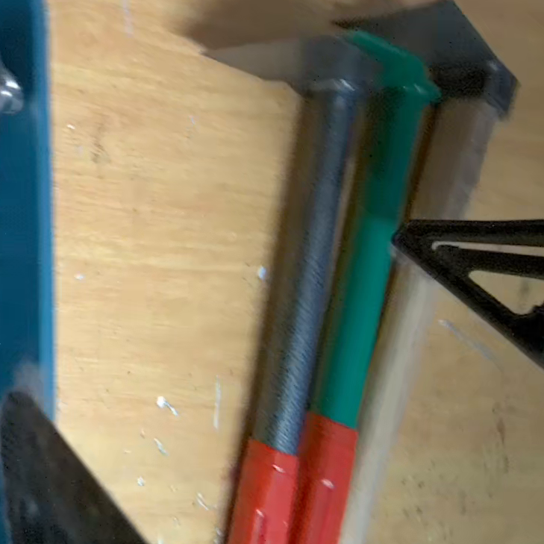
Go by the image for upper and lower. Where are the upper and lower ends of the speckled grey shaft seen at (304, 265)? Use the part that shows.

(330, 86) and (276, 450)

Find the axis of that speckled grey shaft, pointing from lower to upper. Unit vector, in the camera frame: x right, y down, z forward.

[0.19, -0.98, 0.05]

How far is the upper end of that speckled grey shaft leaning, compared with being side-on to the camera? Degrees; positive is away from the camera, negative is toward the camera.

4

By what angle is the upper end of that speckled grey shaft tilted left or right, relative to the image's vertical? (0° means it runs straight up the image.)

right by 8°

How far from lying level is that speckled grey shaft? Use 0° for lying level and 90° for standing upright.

3°

